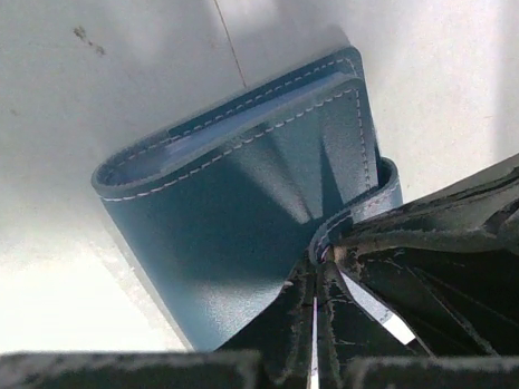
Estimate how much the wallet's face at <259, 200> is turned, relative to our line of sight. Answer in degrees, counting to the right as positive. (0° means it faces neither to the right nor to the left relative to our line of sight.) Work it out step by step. Normal (right, down, forward): (0.40, 0.40, -0.82)
Result: 26
